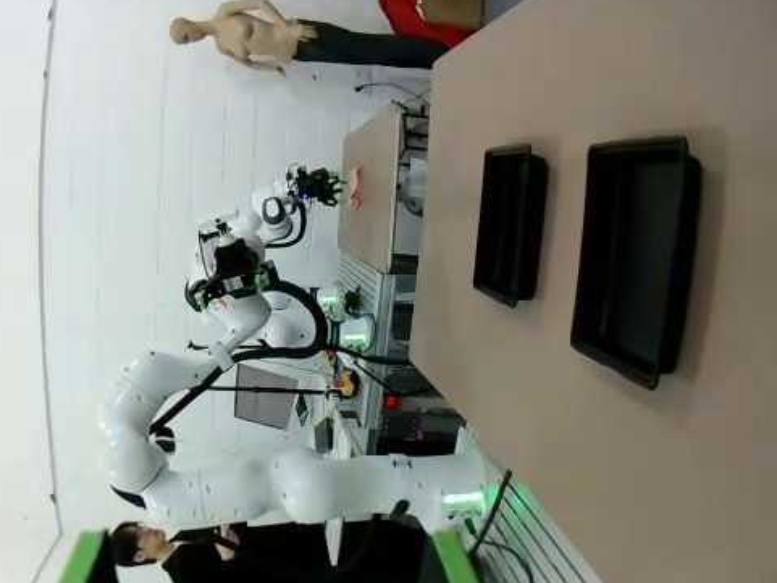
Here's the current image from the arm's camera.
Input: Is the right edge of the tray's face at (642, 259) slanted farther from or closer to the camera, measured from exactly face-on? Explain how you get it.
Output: Normal (right, down, forward): [-0.97, -0.06, -0.25]
Result: closer
